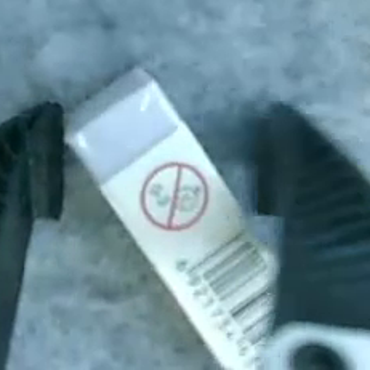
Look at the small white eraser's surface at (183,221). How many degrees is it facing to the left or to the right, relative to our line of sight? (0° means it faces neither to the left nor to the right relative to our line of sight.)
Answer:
right by 10 degrees
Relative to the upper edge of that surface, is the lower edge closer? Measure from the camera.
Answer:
no
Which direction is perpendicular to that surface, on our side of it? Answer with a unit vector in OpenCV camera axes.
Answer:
x=0.17, y=0.25, z=-0.95
